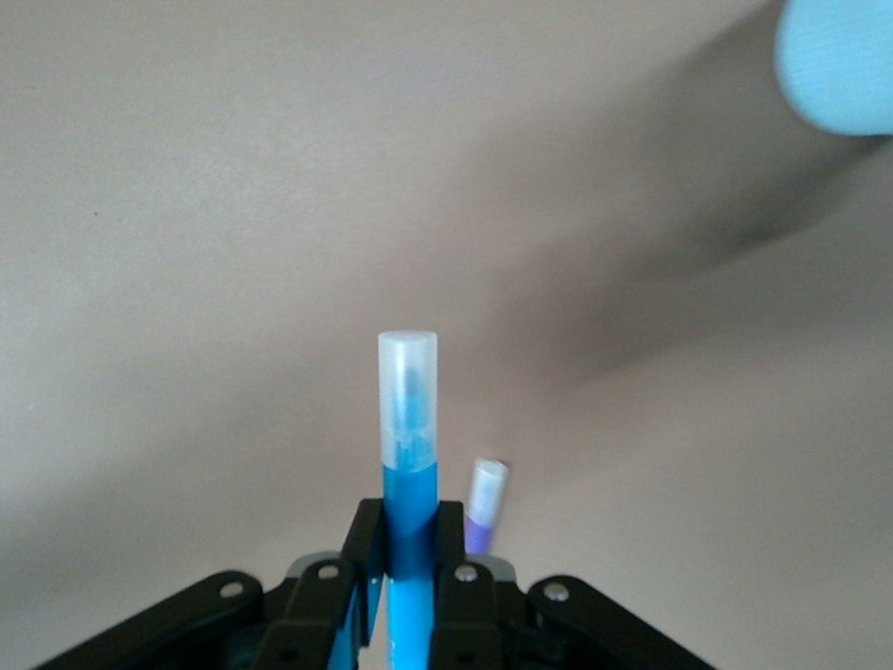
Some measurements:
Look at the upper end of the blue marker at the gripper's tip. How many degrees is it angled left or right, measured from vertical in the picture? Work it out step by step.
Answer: Ends: upper (407,331); lower (414,669)
Result: Left by 1°.
